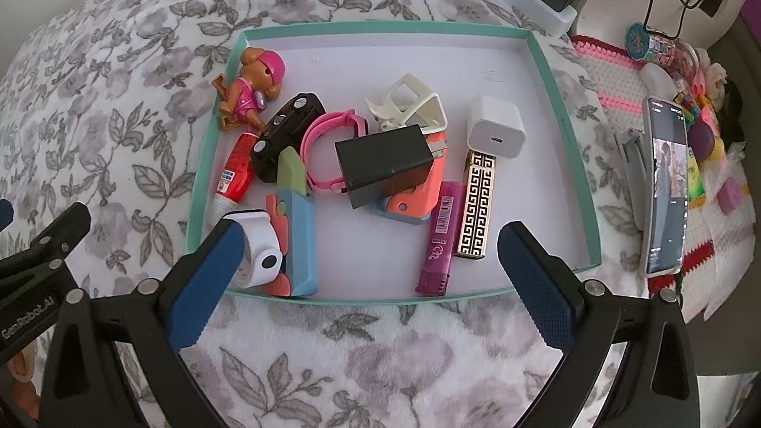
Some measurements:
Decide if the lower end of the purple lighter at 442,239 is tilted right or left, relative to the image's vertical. Left.
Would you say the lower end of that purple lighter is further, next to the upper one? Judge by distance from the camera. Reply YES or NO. NO
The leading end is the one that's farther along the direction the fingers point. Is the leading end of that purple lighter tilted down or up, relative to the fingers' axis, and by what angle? Up by 48 deg.
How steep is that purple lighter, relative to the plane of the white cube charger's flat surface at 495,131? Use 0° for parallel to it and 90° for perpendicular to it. 58 deg.
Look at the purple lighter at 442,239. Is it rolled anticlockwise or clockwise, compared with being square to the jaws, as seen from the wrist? Clockwise.
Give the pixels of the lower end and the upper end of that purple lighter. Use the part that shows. 429,296 and 453,181
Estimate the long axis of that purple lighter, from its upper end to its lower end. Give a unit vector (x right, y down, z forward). [-0.24, 0.95, -0.21]
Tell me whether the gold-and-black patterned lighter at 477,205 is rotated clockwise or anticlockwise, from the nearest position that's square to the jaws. Clockwise.
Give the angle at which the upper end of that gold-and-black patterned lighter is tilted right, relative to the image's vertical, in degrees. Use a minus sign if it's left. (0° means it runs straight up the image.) 7
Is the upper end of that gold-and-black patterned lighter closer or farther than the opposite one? Farther.
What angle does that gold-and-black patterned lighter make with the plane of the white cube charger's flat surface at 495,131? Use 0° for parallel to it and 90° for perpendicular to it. 58 deg.
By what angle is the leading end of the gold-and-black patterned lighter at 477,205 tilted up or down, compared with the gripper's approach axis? Up by 48 deg.
